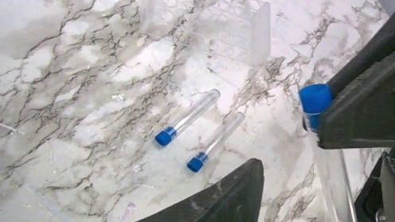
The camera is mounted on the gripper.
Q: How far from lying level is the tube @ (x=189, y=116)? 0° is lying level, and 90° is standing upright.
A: 4°
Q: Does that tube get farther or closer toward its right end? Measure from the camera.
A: farther
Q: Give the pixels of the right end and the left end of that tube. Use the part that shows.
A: (x=218, y=90) and (x=159, y=143)
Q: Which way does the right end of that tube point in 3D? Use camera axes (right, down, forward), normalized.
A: (0.61, -0.59, 0.53)
